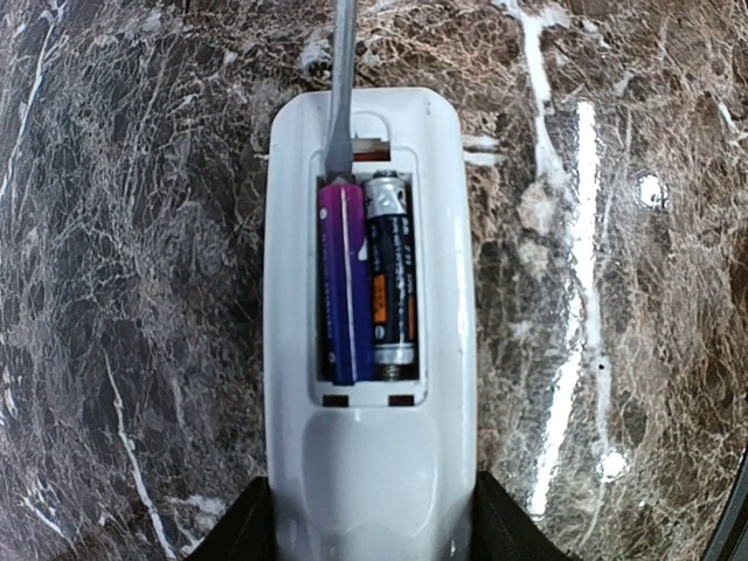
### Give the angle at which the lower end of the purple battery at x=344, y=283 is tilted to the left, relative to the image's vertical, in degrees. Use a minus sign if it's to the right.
-3

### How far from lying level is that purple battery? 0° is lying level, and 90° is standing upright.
7 deg

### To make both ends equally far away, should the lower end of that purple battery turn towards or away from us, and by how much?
turn it 6 deg away from us

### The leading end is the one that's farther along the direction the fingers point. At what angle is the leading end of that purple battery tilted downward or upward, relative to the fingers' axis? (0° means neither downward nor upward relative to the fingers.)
60 deg upward

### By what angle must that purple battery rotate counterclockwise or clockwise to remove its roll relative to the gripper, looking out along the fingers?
turn it 2 deg clockwise

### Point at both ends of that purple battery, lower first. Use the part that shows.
x=350, y=384 and x=340, y=183

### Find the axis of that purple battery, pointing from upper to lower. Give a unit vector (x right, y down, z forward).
x=0.06, y=0.99, z=-0.11

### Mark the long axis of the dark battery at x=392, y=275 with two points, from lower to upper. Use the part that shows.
x=399, y=378 and x=384, y=172

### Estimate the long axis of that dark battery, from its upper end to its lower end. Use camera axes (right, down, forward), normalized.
x=0.07, y=0.99, z=-0.12

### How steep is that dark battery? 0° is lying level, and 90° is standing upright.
7 deg

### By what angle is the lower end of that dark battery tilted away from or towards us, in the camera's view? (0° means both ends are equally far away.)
8 deg towards us

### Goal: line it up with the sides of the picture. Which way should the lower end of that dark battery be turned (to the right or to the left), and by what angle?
turn it 4 deg to the left

